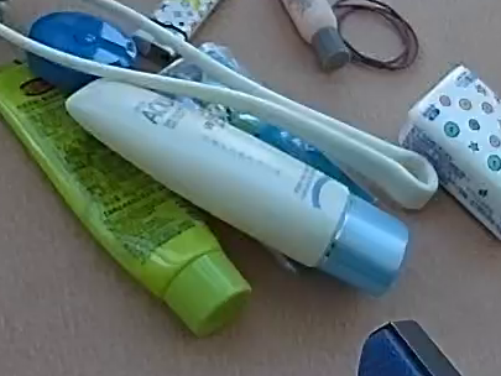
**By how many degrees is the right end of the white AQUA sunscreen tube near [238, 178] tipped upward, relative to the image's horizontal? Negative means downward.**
-29

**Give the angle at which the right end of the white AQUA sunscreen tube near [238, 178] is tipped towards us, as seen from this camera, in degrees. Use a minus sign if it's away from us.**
4

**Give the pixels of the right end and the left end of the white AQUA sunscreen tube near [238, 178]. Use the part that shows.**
[400, 268] and [73, 88]

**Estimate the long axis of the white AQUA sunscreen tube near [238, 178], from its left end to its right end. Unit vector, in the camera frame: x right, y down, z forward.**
[0.88, 0.48, -0.04]

